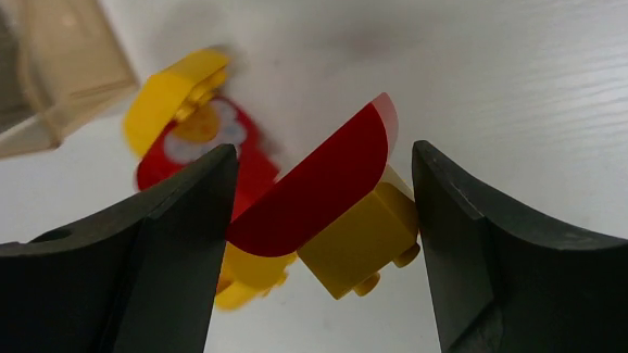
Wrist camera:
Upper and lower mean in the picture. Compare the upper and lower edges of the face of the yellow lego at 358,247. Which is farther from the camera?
lower

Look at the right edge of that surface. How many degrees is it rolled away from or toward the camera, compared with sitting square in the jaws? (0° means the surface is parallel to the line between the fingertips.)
toward by 6 degrees

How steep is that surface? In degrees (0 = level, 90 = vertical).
20 degrees

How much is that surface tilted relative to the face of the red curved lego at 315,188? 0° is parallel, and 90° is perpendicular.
3 degrees

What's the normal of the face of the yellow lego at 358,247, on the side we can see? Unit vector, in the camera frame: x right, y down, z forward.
[-0.17, 0.32, -0.93]

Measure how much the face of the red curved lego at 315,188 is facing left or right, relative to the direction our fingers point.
left by 11 degrees

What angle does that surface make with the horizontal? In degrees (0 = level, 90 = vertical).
21 degrees

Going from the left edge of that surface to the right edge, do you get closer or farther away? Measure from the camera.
closer

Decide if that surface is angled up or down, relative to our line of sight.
down

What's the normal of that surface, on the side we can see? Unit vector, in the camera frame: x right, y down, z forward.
[-0.20, 0.29, -0.93]

